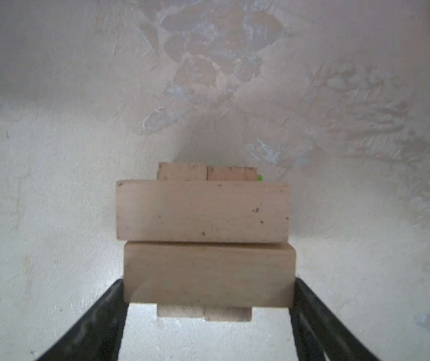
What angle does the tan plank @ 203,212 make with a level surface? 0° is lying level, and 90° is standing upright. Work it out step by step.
Ends: left 114,211; right 290,213
Axis, right to left (right, down, forward): (-1.00, -0.01, -0.02)
Up: (0.03, 0.07, -1.00)
Result: 0°

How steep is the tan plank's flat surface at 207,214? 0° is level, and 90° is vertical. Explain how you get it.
Normal (right, down, forward): (0.02, 0.05, -1.00)
Up: (0.03, 0.07, -1.00)
Result: 1°

